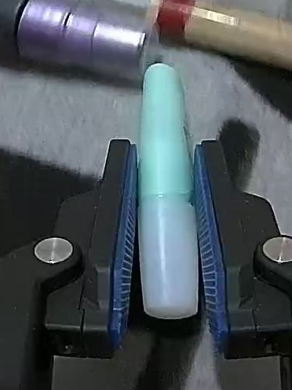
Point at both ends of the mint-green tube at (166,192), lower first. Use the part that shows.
(172,320) and (159,63)
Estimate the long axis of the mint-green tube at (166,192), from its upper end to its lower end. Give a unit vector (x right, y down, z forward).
(0.01, 0.82, -0.57)
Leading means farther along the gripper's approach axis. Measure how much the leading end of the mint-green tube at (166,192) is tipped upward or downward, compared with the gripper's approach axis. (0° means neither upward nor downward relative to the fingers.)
22° upward.
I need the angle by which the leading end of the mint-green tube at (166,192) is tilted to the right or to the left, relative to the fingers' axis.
2° to the left.
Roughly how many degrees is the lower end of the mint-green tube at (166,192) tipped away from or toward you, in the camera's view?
38° toward me.
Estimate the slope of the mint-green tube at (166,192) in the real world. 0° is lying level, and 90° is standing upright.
13°.
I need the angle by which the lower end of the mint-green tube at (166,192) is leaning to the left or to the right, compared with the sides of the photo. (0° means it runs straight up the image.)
3° to the right.
